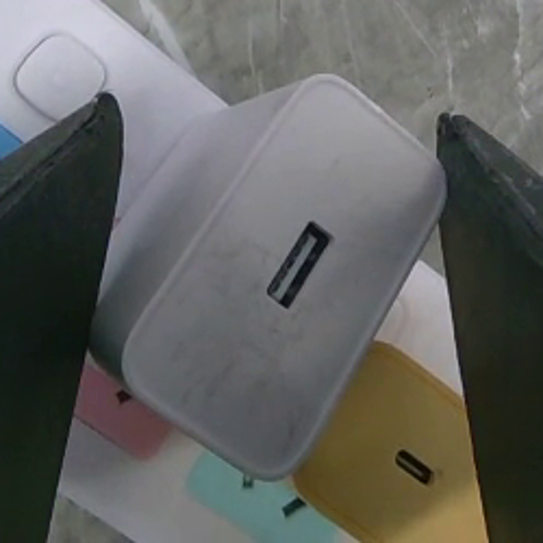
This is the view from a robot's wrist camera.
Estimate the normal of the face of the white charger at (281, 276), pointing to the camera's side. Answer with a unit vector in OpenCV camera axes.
(0.30, 0.06, -0.95)

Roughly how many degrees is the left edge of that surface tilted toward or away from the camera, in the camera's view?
18 degrees toward.

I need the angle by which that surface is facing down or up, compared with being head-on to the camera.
4 degrees down.

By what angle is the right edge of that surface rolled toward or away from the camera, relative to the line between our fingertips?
20 degrees away.

